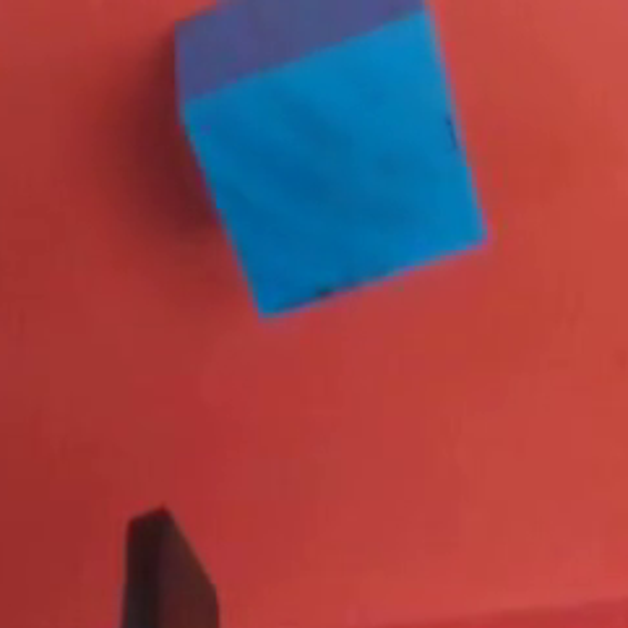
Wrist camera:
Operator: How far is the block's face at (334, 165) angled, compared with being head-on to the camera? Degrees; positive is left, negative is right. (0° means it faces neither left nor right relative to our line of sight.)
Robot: -2
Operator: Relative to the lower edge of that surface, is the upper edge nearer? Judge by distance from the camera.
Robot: Yes.
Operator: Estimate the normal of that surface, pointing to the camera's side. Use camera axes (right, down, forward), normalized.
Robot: x=0.02, y=0.49, z=-0.87
